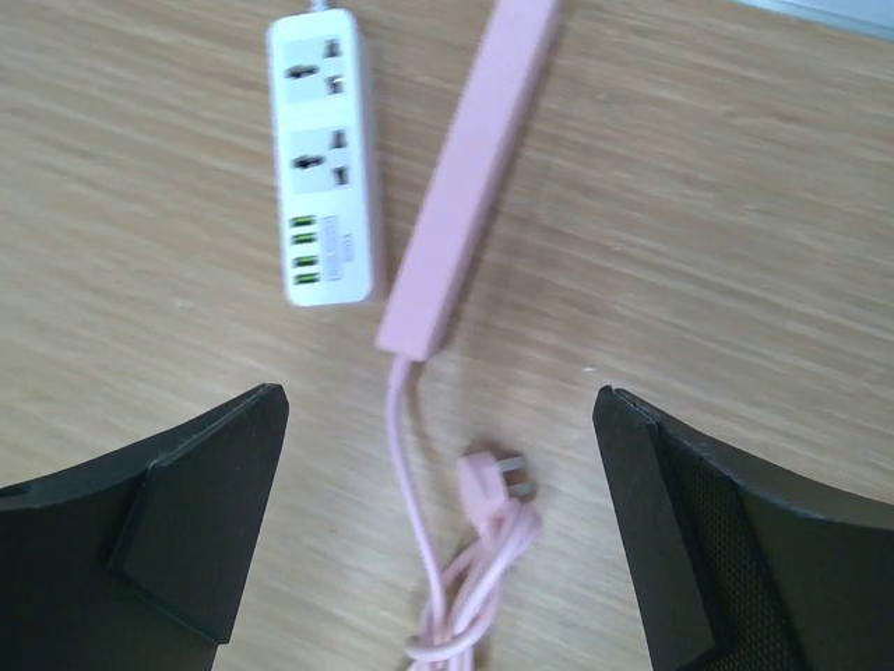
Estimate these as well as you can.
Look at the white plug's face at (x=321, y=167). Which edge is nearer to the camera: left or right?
Right
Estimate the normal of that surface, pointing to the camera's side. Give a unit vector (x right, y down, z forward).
[-0.17, 0.03, -0.99]
